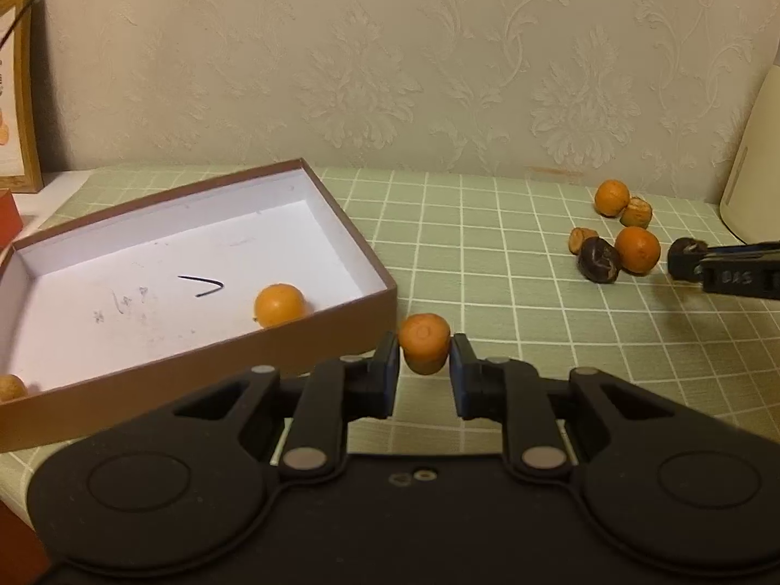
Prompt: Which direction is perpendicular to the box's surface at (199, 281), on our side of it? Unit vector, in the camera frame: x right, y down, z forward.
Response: [0.00, -0.74, -0.67]

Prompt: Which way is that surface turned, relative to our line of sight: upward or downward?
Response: upward

